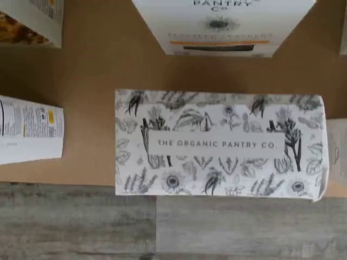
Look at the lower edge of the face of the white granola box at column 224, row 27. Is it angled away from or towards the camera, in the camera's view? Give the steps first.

Normal (right, down, forward): x=-0.01, y=1.00, z=0.00
Result: away from the camera

